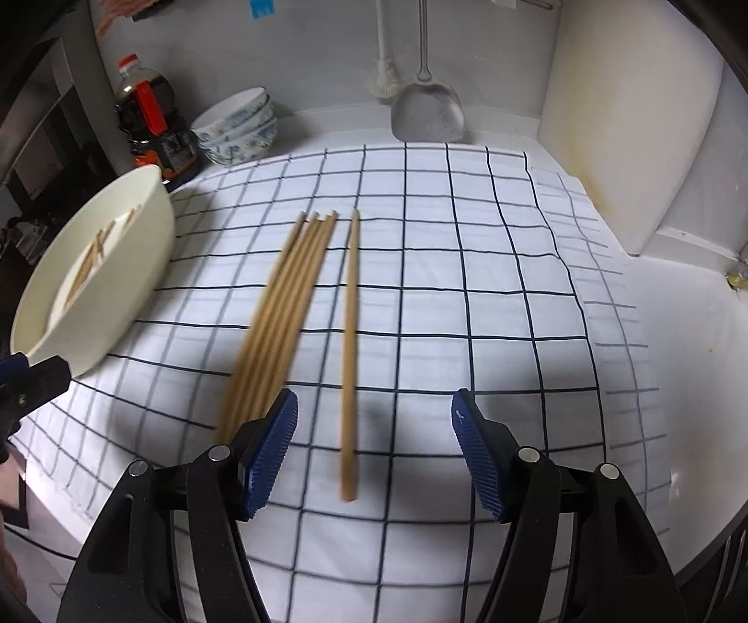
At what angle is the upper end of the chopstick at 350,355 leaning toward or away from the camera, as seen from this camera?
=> 33° away.
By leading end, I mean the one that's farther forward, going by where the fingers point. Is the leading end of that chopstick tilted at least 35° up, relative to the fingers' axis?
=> Yes.
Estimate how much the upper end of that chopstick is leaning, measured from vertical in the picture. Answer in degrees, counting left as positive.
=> -2
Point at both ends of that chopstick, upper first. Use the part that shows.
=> 356,208 and 348,501
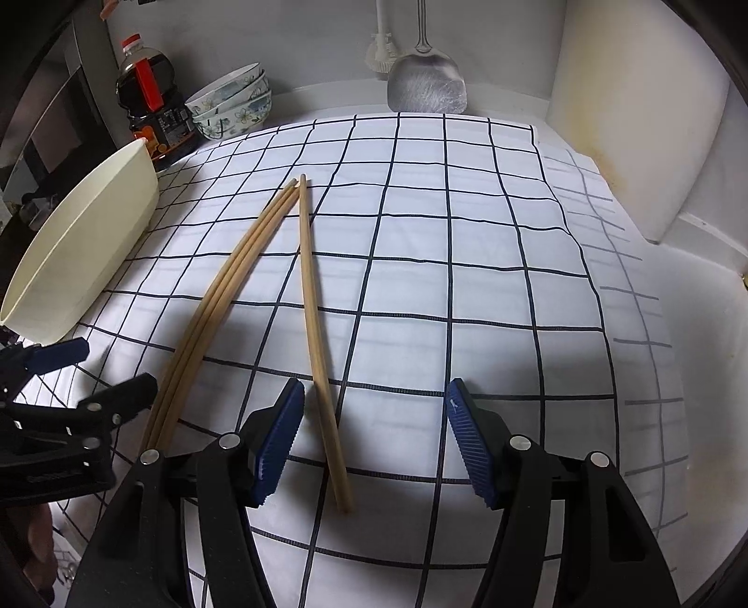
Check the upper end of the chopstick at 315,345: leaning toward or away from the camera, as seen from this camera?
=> Away.
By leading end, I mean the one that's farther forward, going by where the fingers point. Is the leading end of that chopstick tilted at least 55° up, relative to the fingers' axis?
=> No.
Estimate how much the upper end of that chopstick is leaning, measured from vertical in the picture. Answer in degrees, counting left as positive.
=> 8
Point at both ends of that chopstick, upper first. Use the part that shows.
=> 301,174 and 346,512
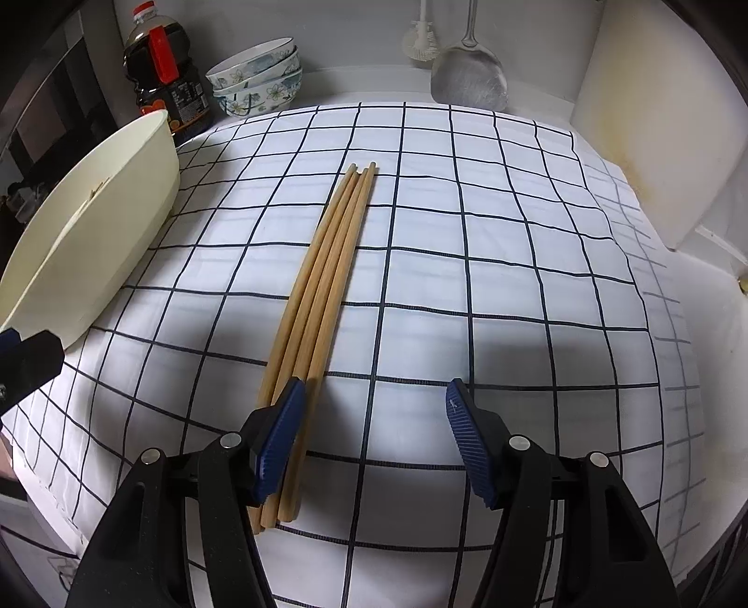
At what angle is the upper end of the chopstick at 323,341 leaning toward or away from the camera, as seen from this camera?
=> 32° away.
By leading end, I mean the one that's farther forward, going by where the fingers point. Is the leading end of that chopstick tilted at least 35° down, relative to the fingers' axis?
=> No.
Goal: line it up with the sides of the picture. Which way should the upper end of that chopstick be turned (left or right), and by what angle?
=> Turn it 14° left.
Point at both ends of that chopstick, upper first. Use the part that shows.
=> 375,163 and 285,521
